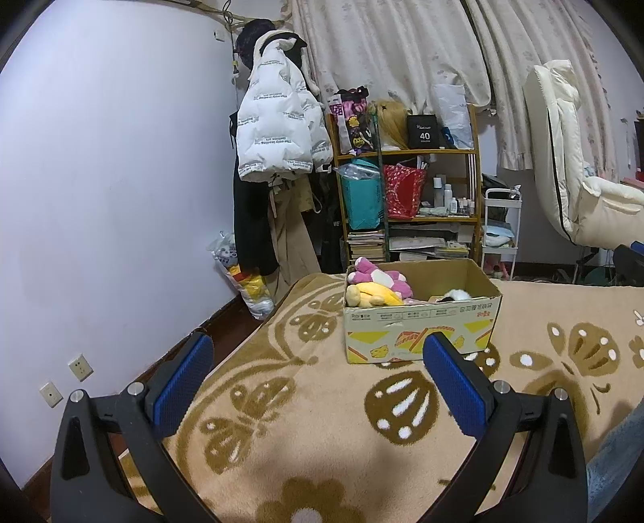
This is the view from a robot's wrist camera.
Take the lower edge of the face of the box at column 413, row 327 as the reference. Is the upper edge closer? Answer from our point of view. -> yes
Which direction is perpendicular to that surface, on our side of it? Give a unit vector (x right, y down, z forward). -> (-0.12, 0.43, -0.90)
